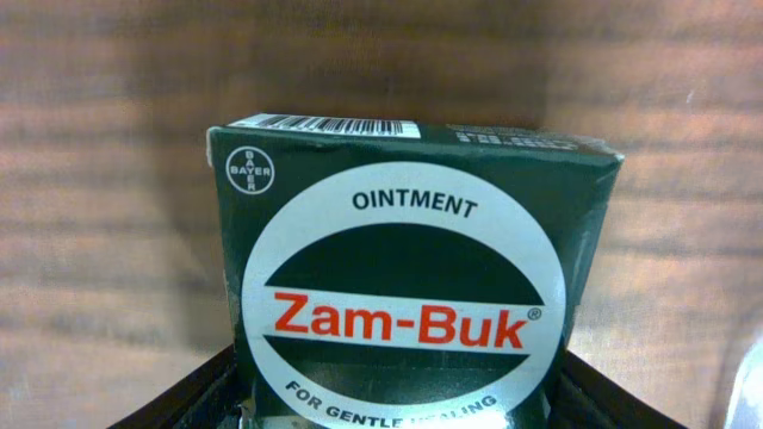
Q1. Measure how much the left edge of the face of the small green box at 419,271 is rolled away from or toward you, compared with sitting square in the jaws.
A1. 0 degrees

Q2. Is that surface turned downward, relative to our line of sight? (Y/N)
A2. Y

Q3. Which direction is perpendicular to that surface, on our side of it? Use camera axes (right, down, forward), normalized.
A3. (0.00, 0.29, -0.96)

